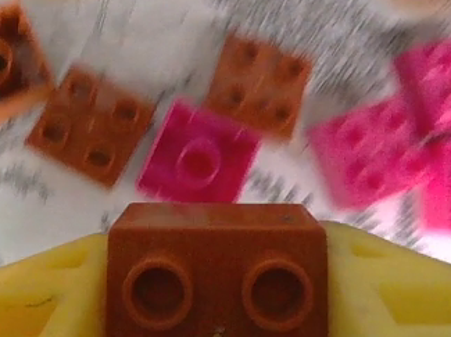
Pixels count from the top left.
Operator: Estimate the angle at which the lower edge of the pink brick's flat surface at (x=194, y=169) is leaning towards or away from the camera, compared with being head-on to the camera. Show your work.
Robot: Normal (right, down, forward): (0.16, -0.13, -0.98)
Result: towards by 7 deg
